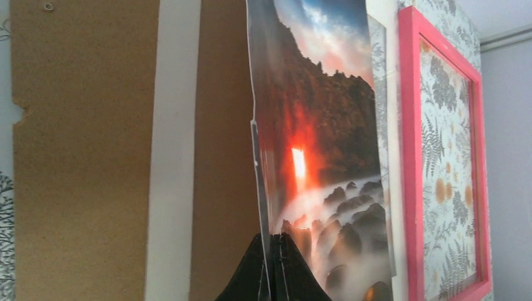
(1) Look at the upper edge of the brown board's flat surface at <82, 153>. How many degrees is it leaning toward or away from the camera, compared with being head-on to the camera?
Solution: 3 deg away
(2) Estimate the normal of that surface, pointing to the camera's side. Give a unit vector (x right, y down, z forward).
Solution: x=0.62, y=-0.06, z=-0.79
